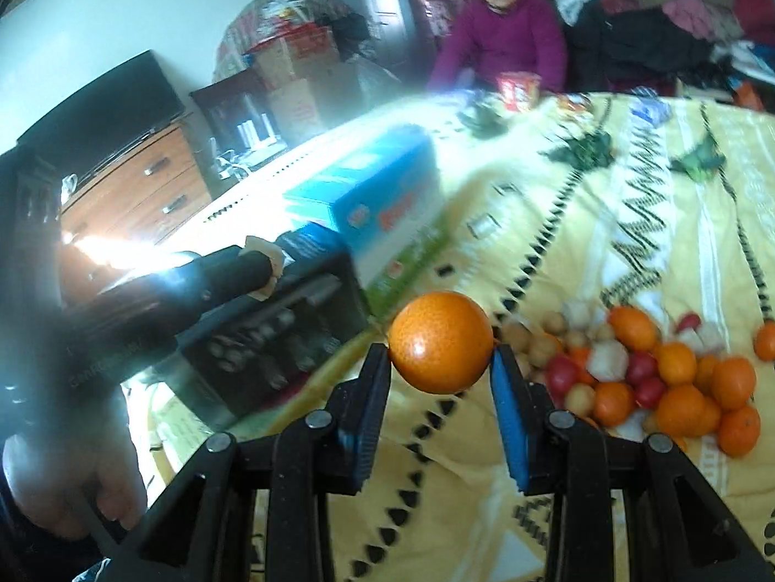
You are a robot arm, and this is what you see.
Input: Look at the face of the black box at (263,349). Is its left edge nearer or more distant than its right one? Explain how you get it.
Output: Normal (right, down, forward): [0.61, 0.39, -0.69]
Result: nearer
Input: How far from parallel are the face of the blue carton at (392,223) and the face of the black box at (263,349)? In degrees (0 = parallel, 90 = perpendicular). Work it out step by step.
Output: Normal (right, down, forward): [0.77, 0.25, -0.59]
Other normal: [0.61, 0.39, -0.69]
Result: 14 degrees
